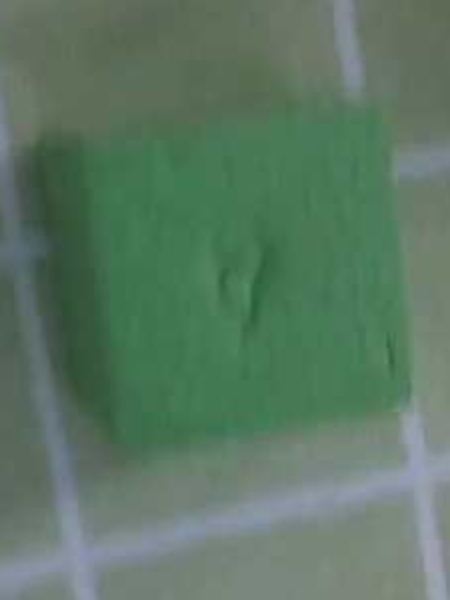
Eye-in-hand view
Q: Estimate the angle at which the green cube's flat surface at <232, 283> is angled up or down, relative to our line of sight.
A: down by 6°
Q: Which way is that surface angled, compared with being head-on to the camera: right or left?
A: right
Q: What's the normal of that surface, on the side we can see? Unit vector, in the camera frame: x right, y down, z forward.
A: (0.24, 0.11, -0.96)
